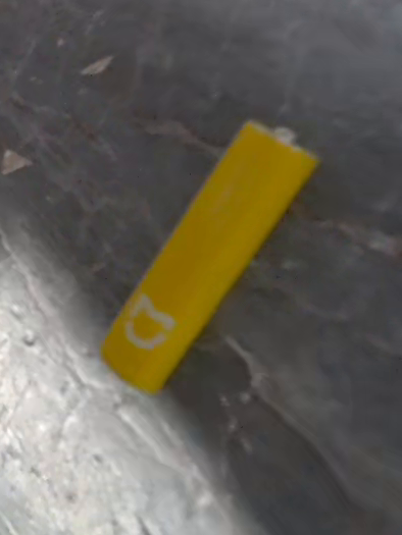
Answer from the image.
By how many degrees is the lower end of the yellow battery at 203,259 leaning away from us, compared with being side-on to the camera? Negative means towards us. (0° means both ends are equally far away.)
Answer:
11
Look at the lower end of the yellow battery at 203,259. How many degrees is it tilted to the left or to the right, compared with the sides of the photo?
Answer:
34° left
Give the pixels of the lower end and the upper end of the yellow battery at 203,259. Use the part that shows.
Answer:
124,378 and 284,137
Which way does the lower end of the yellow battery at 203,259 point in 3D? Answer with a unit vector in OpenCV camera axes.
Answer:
(-0.55, 0.81, 0.19)
